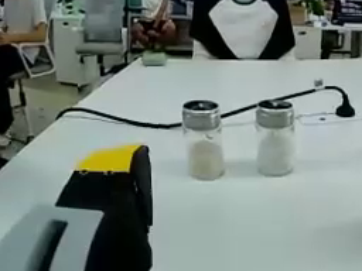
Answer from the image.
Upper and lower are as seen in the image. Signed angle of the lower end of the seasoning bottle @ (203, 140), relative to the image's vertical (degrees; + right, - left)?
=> 6
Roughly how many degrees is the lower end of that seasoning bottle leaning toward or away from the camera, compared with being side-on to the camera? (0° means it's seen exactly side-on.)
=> 24° away
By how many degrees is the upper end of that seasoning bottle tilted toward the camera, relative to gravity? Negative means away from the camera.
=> -2
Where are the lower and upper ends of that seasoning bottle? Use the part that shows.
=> (208, 179) and (200, 101)
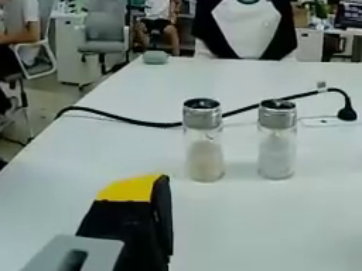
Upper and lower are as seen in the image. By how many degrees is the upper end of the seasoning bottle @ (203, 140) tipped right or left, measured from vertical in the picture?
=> 1° left
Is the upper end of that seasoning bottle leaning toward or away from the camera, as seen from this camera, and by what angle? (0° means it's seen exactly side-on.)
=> 24° toward
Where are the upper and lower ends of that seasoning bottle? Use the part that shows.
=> (204, 99) and (205, 181)
